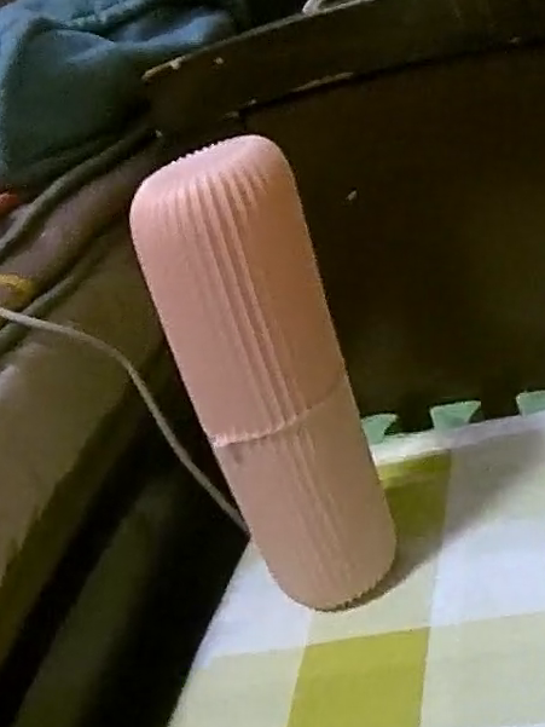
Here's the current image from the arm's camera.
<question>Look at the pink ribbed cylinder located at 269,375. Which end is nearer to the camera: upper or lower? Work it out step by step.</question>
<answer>Ends: upper 202,148; lower 354,600
Axis, lower to upper (right, down, forward): x=-0.32, y=-0.86, z=-0.40
Result: the upper end</answer>
